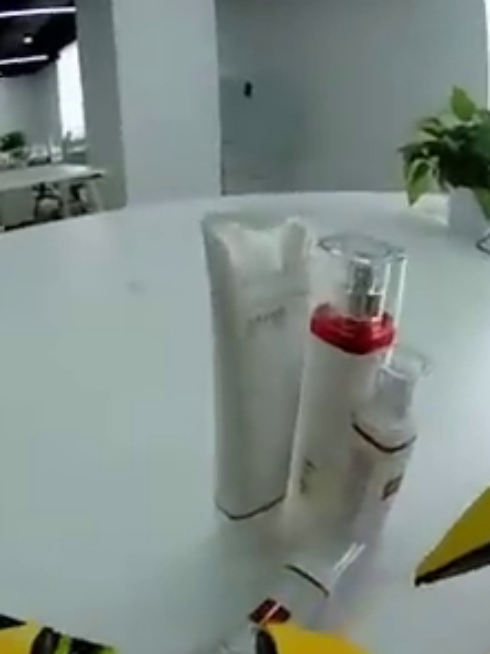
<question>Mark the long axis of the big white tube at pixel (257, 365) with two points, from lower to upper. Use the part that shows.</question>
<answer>(247, 517) and (260, 213)</answer>
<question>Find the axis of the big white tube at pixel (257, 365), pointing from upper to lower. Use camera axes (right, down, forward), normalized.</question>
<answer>(-0.02, 0.93, 0.38)</answer>
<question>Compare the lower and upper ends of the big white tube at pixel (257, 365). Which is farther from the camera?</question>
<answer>lower</answer>
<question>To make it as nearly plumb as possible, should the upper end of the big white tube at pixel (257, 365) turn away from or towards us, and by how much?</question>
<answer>turn it towards us by 3°</answer>
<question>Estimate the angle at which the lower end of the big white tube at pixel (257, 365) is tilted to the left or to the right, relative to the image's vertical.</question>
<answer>left by 2°</answer>
